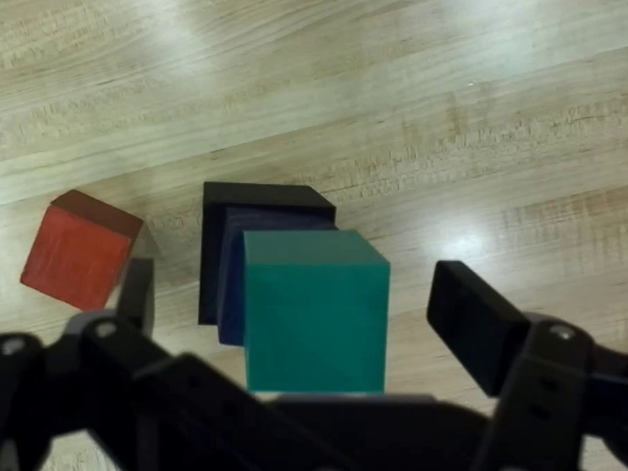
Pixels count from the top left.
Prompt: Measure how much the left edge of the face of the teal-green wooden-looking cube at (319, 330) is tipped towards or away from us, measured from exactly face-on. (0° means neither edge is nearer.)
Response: Towards by 9°.

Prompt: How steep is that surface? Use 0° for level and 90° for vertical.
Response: 4°.

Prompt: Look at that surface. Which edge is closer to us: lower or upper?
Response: Upper.

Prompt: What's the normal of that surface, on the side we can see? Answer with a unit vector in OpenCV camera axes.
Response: [0.15, 0.18, -0.97]

